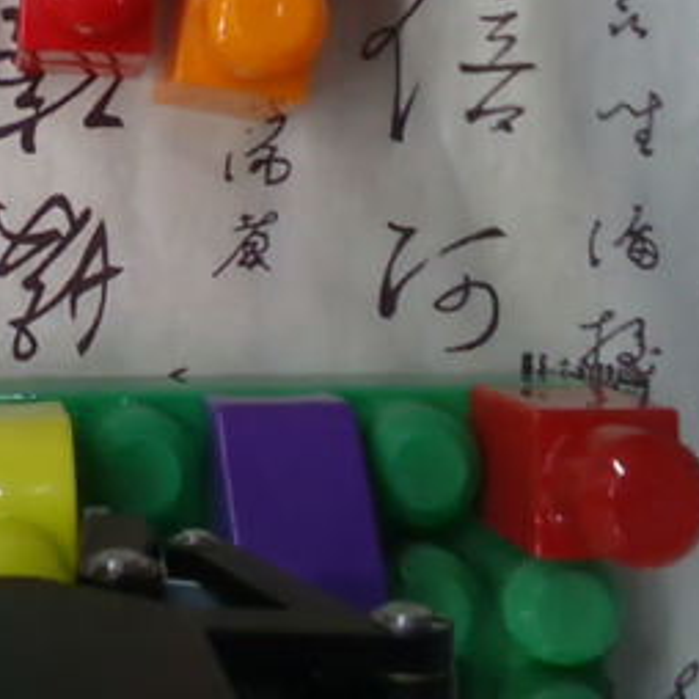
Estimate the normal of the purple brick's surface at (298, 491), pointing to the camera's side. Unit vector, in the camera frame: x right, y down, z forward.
x=0.28, y=-0.24, z=-0.93

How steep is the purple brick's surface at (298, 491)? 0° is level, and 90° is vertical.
16°

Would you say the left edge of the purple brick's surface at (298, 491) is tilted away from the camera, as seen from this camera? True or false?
False

